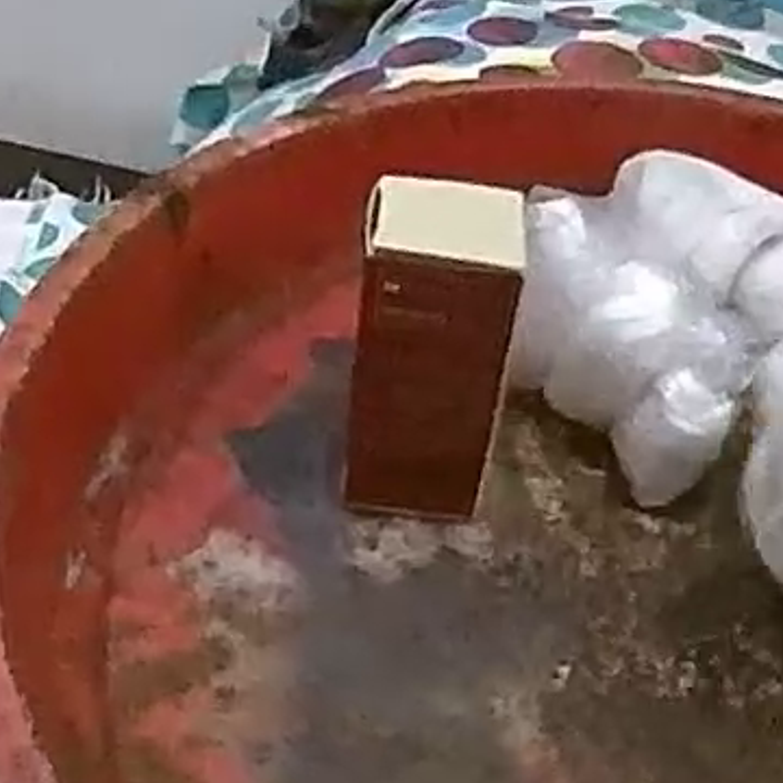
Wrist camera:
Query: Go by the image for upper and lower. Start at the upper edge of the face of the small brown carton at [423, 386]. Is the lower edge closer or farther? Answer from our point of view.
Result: Farther.
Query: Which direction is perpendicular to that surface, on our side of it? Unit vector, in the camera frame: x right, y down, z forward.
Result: x=-0.09, y=0.60, z=-0.79
